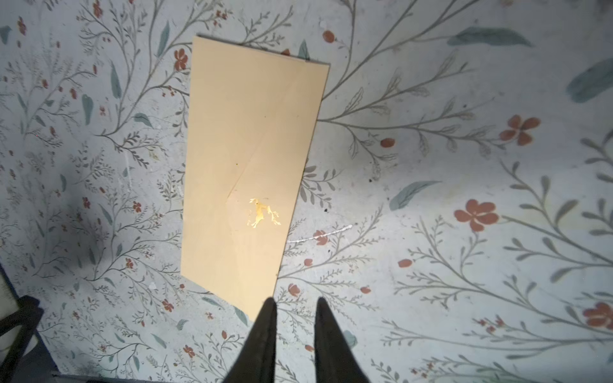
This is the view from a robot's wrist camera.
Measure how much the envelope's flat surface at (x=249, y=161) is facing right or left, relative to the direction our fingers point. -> Left by 22 deg.
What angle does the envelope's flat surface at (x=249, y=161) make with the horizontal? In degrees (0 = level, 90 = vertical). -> 2 deg.
